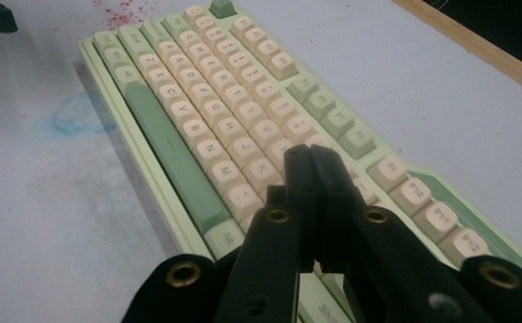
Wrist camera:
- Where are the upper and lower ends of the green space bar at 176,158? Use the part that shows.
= 132,84 and 215,227
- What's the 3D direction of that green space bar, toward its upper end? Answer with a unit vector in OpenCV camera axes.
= (-0.53, -0.71, 0.46)
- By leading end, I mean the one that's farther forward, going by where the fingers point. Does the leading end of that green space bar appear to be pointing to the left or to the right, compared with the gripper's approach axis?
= Left
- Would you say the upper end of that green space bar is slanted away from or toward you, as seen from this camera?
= Away
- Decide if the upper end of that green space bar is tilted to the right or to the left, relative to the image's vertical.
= Left
